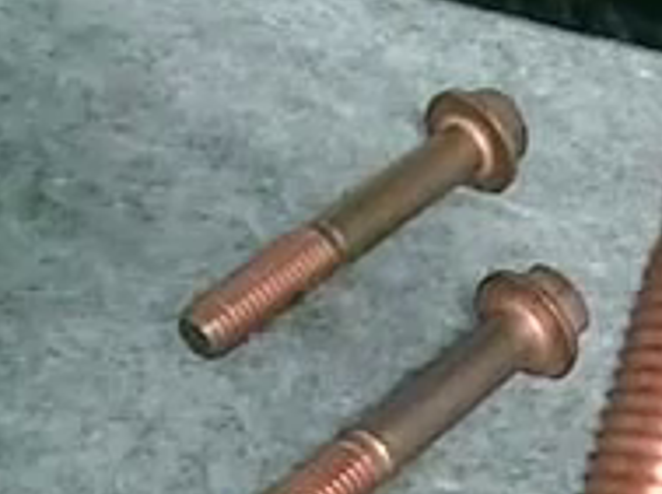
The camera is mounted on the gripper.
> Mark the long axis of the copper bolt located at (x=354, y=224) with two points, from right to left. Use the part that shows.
(x=518, y=109) and (x=185, y=341)
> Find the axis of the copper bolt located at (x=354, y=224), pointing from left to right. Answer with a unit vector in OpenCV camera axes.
(0.68, -0.49, 0.55)
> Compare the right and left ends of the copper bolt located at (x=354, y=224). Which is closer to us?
left
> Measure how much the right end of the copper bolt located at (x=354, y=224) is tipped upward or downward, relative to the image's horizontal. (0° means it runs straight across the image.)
35° up
